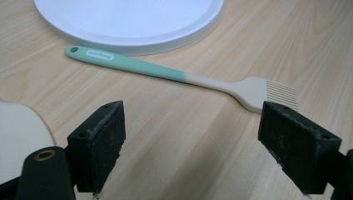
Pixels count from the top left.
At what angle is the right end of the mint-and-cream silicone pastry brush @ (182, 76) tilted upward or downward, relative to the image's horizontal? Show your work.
Ends: right (298, 103); left (65, 49)
Result: Down by 13 degrees
